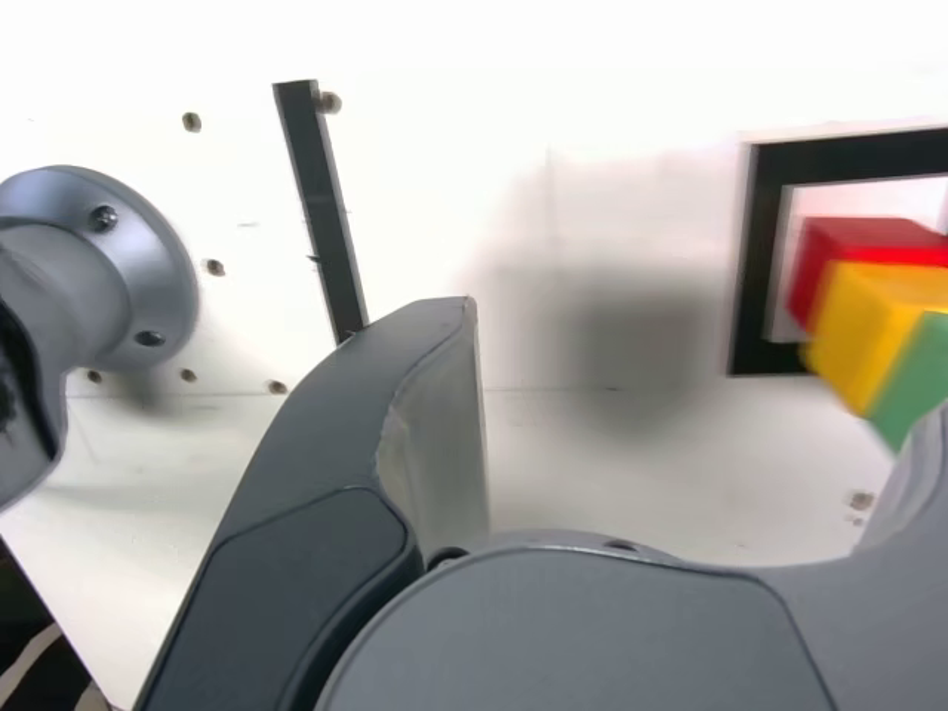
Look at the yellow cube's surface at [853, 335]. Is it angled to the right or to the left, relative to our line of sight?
to the left
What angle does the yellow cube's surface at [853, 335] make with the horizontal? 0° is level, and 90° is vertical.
90°
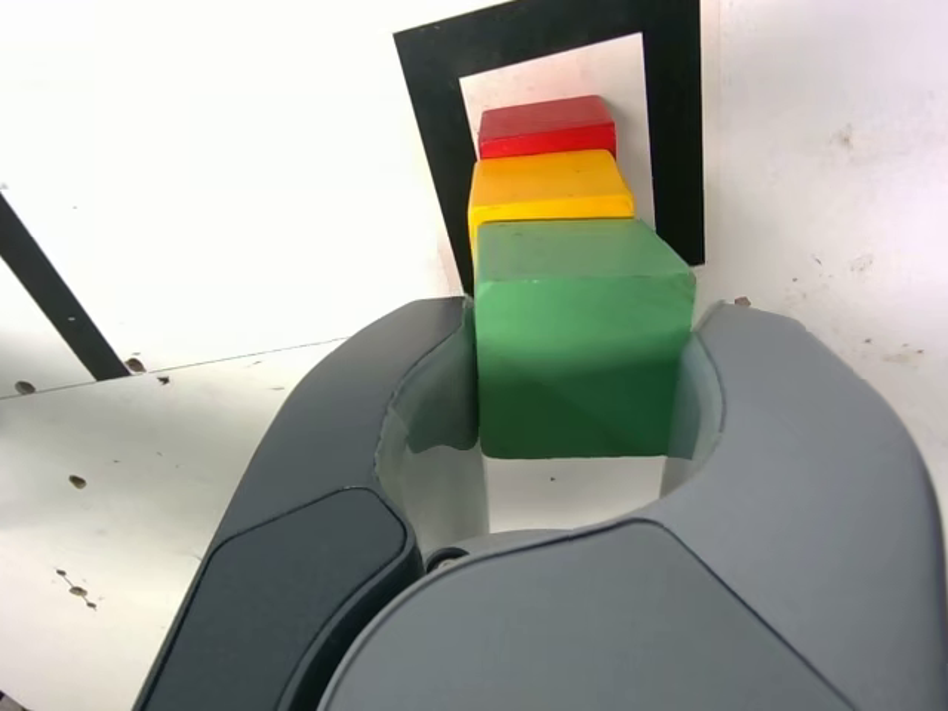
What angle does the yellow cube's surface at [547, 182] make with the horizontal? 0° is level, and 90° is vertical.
89°
